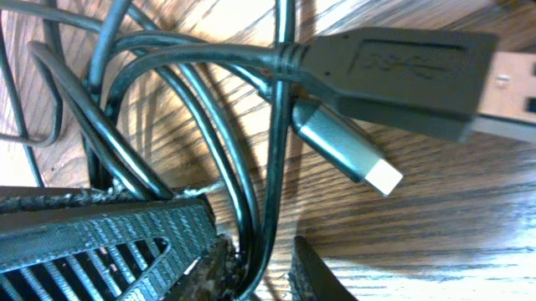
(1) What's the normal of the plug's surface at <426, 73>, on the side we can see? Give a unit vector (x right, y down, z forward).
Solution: x=-0.38, y=-0.30, z=-0.88
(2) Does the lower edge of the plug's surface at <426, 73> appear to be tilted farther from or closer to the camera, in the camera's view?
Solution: closer
